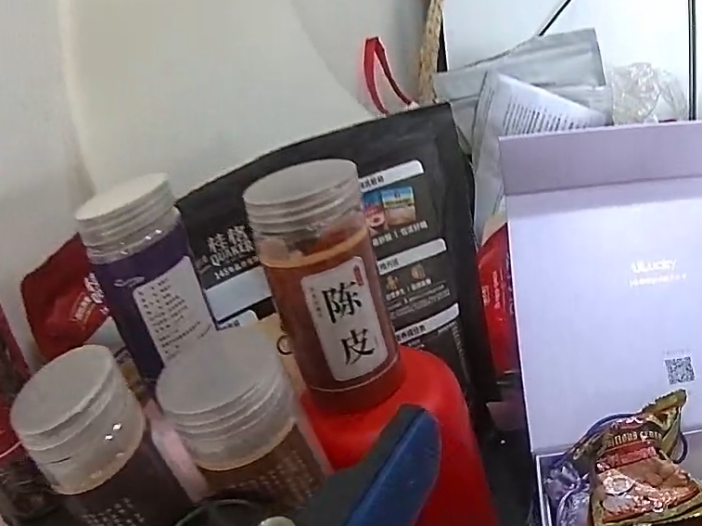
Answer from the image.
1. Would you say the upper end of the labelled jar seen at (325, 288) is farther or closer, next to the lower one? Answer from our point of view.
Closer.
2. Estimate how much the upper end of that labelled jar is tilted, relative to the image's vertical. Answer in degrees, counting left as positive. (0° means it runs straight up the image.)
15
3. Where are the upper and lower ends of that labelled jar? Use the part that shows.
(297, 164) and (362, 409)
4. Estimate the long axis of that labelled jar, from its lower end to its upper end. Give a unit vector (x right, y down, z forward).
(-0.22, -0.92, -0.34)
